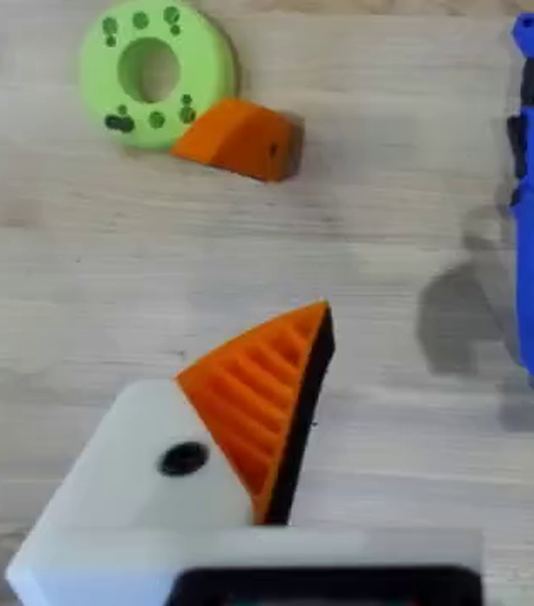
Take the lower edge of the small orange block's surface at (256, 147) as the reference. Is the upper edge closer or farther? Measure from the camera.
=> Closer.
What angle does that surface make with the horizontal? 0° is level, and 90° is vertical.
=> 88°.
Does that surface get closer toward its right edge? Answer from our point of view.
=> No.
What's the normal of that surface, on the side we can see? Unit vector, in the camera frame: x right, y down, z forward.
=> x=0.89, y=0.25, z=-0.38
